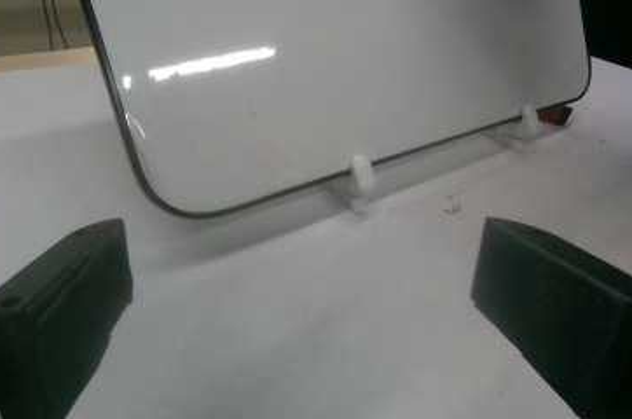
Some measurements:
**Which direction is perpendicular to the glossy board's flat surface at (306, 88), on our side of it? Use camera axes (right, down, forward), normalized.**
[0.53, 0.00, -0.85]

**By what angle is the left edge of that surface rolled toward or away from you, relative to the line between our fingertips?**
25° toward

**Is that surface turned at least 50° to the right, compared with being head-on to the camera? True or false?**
false

